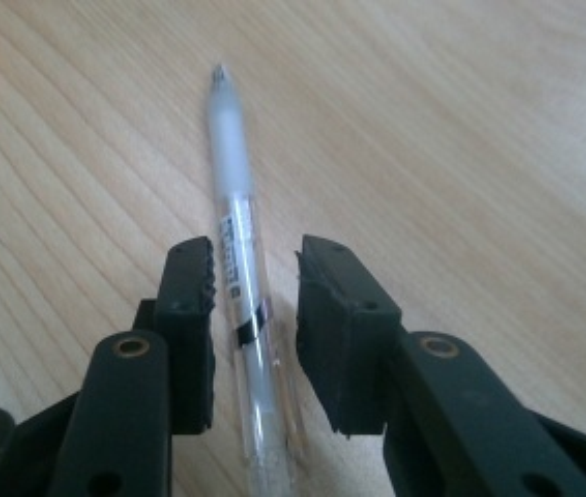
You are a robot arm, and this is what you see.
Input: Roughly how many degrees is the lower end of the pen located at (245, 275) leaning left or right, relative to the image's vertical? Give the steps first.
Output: Ends: lower (271, 496); upper (220, 67)
Result: Right by 7 degrees
